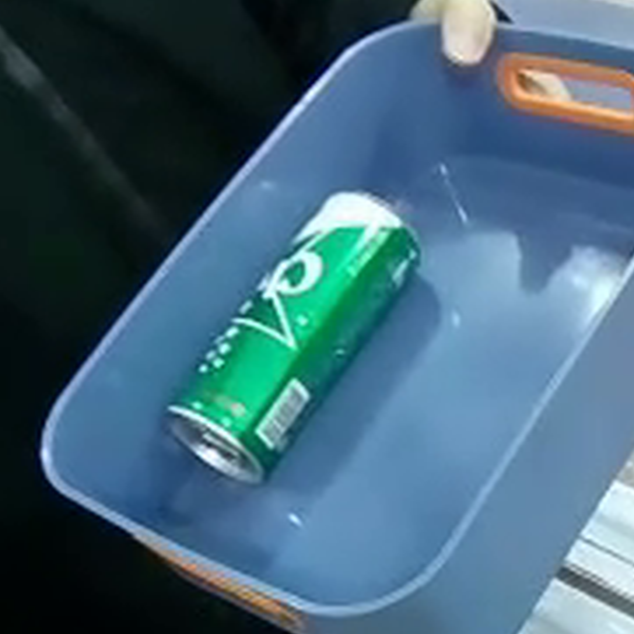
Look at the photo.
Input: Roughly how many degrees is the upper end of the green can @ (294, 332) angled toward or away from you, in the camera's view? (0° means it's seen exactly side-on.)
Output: away from me by 20°
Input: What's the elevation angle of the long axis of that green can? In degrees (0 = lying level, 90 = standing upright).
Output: 2°
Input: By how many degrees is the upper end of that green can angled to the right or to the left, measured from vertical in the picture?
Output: to the right by 38°
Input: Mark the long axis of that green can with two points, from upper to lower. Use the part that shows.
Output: (393, 209) and (198, 458)
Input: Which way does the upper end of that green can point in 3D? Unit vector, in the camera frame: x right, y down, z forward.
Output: [0.57, -0.74, 0.36]
